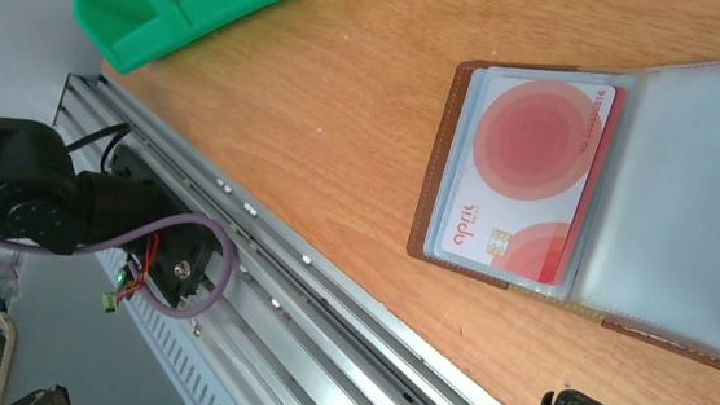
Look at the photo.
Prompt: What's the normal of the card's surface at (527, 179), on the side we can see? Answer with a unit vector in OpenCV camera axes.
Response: [-0.59, -0.14, -0.79]

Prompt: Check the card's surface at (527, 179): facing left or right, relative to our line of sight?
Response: Left

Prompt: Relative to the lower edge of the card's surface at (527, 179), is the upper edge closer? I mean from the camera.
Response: No

